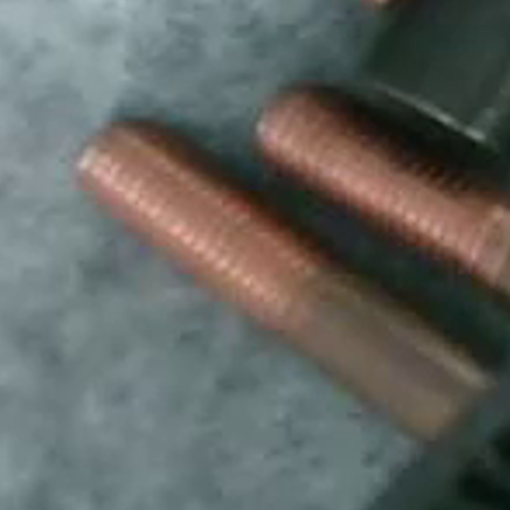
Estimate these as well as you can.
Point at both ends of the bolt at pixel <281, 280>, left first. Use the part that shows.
<91, 141> and <461, 411>
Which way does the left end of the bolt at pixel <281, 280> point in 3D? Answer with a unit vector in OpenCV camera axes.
x=-0.69, y=-0.56, z=0.45
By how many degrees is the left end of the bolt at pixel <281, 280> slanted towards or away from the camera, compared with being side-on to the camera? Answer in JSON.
{"direction": "away", "degrees": 26}
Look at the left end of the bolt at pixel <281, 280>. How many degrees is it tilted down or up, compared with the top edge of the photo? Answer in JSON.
{"direction": "up", "degrees": 36}
